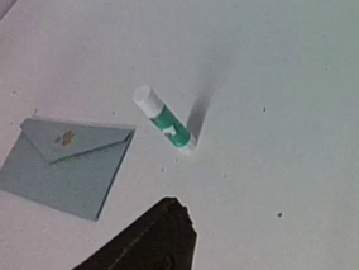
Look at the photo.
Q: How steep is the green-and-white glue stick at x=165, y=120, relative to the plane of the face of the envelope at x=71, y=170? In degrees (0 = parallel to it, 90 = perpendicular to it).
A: 87°
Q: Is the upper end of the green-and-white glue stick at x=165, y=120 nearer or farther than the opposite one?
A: nearer
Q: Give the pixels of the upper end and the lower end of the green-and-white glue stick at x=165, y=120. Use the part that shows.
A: x=137, y=89 and x=194, y=151
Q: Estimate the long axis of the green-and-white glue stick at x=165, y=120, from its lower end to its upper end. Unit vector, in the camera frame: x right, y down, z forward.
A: [-0.53, -0.55, -0.64]
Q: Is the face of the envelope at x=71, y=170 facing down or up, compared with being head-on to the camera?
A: up
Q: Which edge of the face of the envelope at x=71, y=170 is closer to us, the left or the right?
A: right
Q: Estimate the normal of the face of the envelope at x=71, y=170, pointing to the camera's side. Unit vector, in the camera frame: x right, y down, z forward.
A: [-0.52, -0.52, -0.68]
